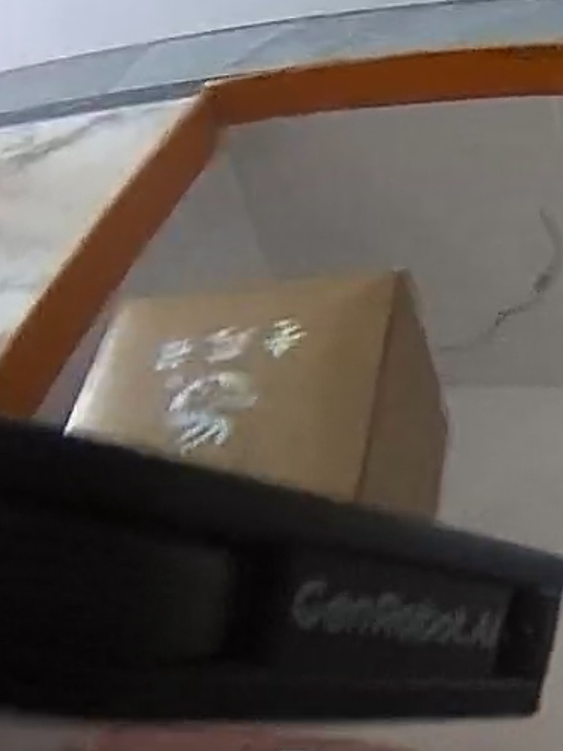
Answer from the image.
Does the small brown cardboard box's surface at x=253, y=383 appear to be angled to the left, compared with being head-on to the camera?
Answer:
yep
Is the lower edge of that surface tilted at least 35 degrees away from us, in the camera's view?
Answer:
nope
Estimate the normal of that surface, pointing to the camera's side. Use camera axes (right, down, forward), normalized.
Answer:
[-0.31, -0.66, -0.68]
